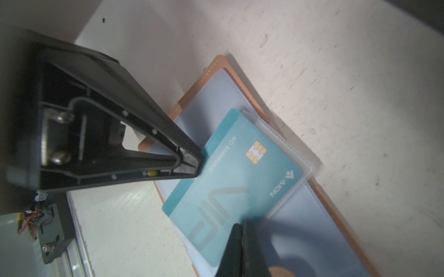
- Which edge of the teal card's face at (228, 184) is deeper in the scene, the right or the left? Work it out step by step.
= Normal (right, down, forward): [-0.37, -0.04, -0.93]
Result: left
